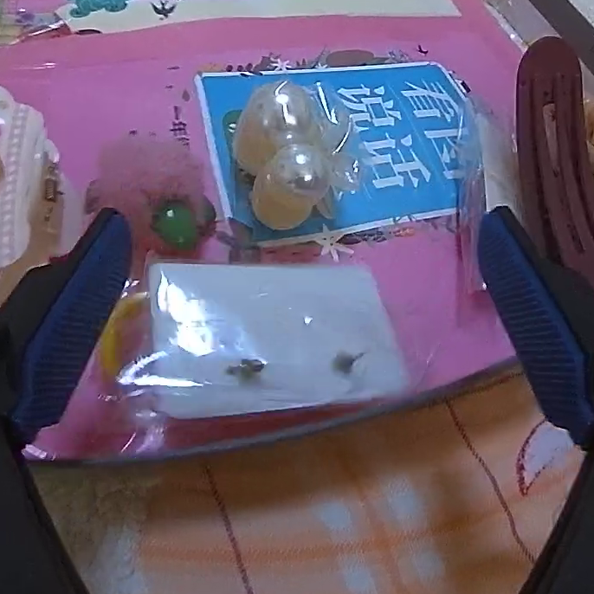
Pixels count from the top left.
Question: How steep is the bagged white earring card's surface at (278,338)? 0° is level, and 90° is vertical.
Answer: 3 deg.

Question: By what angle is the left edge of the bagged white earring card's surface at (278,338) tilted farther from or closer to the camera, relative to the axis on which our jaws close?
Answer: Closer to the camera by 9 deg.

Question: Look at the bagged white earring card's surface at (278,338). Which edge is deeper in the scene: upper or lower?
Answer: The upper edge.

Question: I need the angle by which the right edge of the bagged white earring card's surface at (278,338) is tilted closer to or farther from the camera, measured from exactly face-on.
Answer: Farther from the camera by 8 deg.

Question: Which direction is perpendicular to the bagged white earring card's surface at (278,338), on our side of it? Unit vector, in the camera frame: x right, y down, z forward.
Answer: [0.16, -0.40, -0.90]

